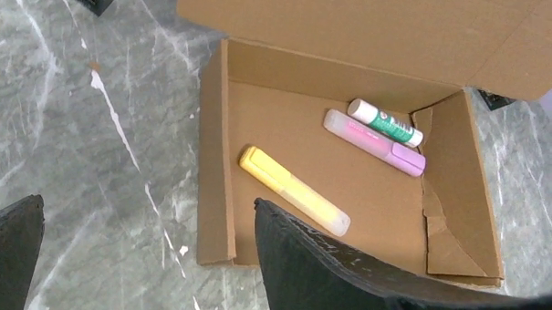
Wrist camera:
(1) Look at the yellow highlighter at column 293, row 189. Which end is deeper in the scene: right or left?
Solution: right
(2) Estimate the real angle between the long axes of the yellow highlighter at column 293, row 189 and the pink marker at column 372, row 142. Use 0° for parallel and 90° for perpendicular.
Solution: 10°
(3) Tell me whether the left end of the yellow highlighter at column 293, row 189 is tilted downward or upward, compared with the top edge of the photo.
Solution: up
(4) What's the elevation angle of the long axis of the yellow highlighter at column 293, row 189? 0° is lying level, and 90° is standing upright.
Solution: 2°
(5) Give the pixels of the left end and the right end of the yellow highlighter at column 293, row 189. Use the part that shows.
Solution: column 243, row 152 and column 347, row 230
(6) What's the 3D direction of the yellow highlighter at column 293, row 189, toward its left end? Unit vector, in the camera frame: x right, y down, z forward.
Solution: [-0.76, -0.59, -0.27]
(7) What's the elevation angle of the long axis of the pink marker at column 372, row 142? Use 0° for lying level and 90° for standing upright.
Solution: 4°
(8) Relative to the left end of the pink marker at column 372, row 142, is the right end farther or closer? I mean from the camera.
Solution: farther
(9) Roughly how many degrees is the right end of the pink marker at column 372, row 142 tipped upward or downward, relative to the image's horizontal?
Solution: down by 28°
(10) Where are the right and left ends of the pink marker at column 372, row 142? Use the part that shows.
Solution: column 424, row 170 and column 325, row 117
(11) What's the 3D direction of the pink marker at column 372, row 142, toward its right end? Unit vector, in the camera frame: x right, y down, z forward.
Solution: [0.83, 0.44, 0.33]
